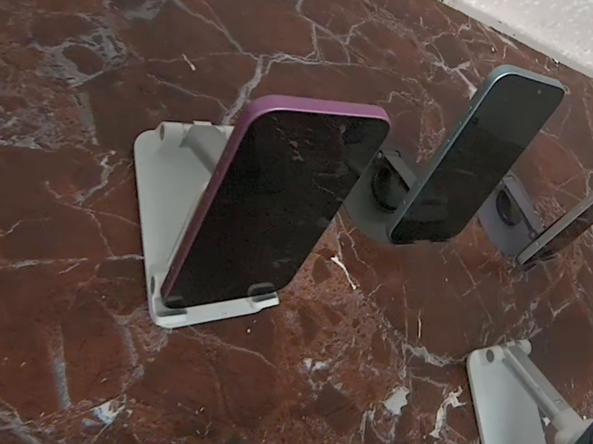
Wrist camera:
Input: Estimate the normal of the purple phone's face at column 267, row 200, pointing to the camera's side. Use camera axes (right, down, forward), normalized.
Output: (0.30, 0.81, -0.50)
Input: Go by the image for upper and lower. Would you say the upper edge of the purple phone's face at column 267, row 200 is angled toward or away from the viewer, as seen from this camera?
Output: Toward the viewer
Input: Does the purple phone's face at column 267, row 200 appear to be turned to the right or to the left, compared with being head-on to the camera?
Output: To the right
